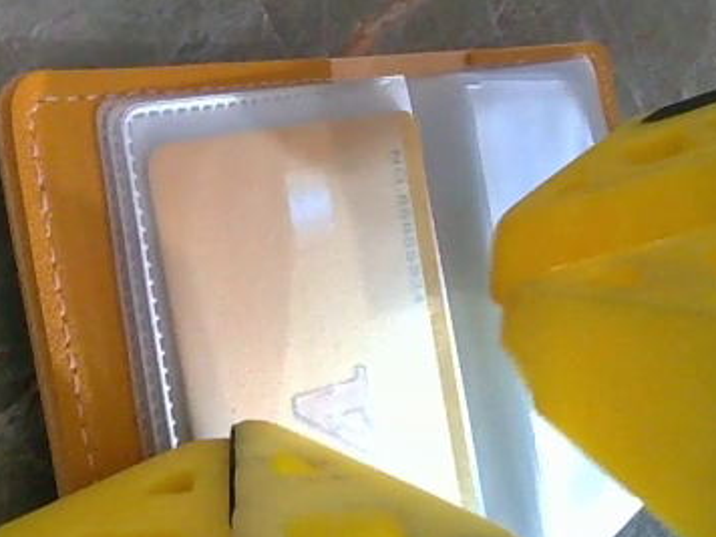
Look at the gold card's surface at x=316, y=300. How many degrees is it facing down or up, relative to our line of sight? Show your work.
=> Normal (right, down, forward): [0.75, -0.03, -0.66]
Result: 0 degrees
